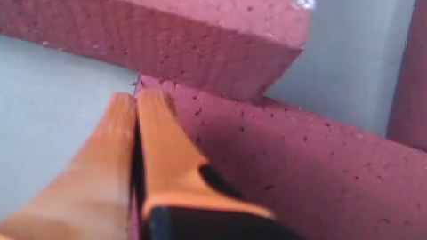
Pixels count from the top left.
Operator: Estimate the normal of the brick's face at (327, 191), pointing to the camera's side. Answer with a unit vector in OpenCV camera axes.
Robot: x=0.23, y=0.08, z=-0.97
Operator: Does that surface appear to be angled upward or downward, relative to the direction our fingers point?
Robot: upward
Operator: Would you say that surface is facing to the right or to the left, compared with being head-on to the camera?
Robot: to the right
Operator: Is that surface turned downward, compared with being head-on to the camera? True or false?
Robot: true
